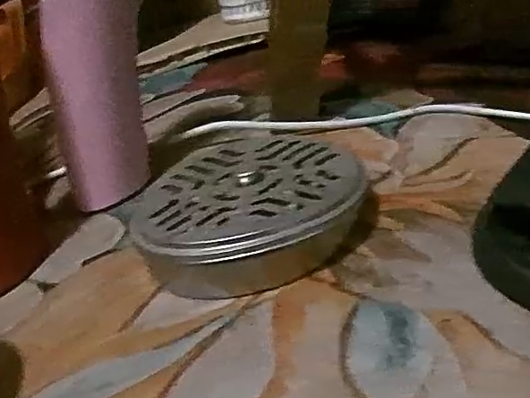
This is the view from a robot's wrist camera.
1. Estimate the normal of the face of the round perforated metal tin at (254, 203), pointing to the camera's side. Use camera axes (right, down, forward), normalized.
x=-0.11, y=-0.86, z=-0.49
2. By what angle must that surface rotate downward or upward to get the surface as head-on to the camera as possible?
turn it downward by 60°
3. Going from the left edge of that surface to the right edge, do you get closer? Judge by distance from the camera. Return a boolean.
true
